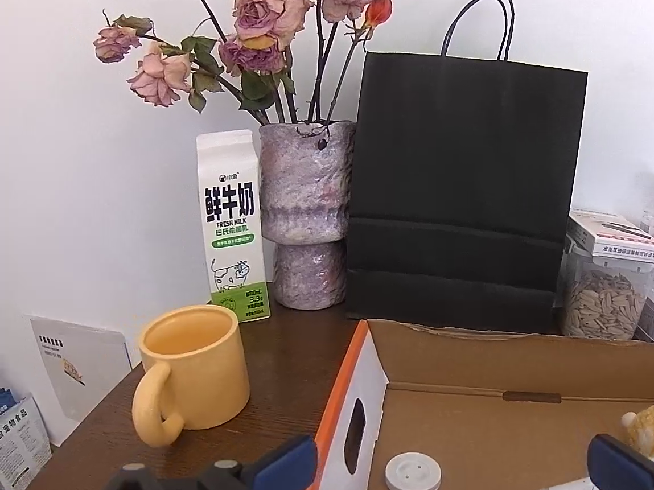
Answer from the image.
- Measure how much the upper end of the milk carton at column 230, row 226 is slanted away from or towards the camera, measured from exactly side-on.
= 11 degrees towards the camera
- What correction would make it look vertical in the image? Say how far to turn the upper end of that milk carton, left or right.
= Turn it 5 degrees right
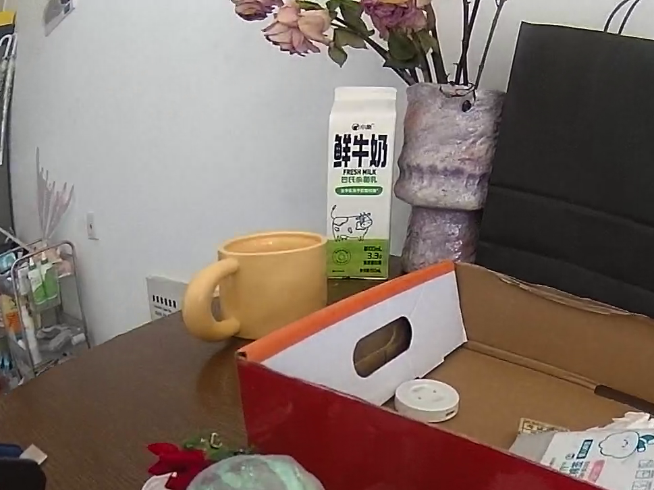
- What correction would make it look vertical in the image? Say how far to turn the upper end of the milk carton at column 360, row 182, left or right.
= Turn it 1 degree left
